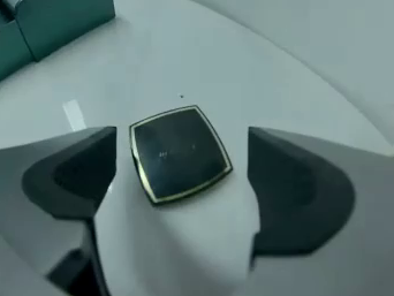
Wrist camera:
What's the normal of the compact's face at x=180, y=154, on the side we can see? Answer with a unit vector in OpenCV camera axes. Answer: (0.17, -0.30, -0.94)
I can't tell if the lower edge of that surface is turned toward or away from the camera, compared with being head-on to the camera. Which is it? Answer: toward
